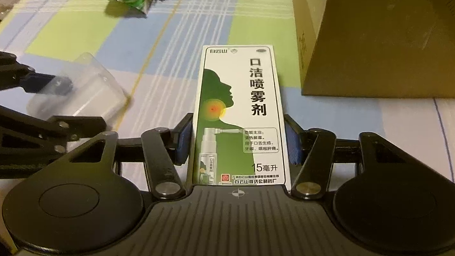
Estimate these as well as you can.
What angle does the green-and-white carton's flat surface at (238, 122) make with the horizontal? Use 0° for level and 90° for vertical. 2°.
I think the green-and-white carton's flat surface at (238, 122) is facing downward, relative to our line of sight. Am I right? No.
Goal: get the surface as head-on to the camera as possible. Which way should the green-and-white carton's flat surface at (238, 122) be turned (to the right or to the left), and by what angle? 0°.
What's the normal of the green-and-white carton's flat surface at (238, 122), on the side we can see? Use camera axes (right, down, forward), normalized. x=-0.04, y=-0.48, z=-0.88
